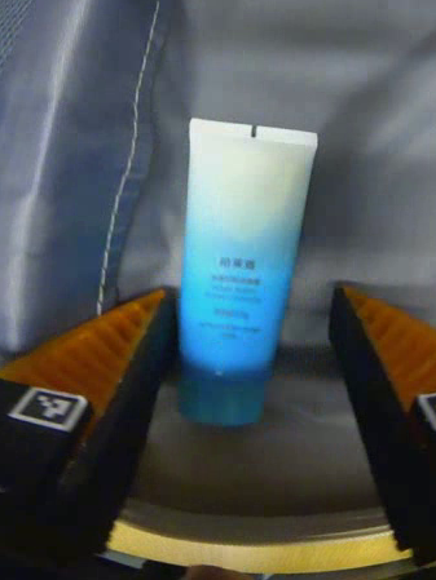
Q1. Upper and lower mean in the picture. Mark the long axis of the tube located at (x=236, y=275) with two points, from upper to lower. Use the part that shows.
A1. (x=255, y=123) and (x=218, y=425)

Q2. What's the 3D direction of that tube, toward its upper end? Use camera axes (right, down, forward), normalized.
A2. x=0.09, y=-0.91, z=-0.41

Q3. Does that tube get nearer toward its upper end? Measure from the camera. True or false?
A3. true

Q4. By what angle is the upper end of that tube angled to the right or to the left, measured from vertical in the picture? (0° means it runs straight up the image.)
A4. 7 deg to the right

